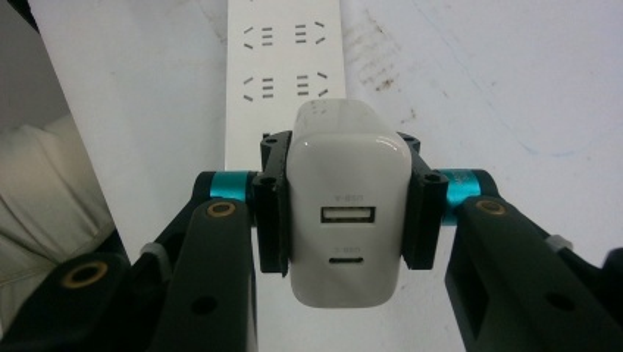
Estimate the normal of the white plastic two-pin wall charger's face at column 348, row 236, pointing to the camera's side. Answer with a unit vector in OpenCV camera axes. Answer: [0.00, 0.36, -0.93]
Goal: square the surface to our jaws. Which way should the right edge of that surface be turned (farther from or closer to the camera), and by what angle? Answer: 0°.
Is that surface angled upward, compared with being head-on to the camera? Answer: No.
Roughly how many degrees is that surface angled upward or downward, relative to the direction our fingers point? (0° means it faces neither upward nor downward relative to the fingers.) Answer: 3° down.
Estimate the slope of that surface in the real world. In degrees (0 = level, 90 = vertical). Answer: 33°.
